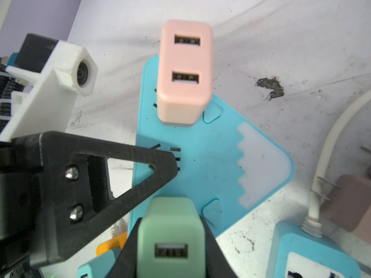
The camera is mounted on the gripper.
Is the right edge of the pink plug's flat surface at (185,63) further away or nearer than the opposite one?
further away
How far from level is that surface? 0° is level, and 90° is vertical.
30 deg
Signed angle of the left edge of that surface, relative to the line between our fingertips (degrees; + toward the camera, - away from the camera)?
2
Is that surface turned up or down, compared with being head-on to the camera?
up
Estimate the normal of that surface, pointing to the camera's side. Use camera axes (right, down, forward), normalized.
[0.14, -0.11, -0.98]
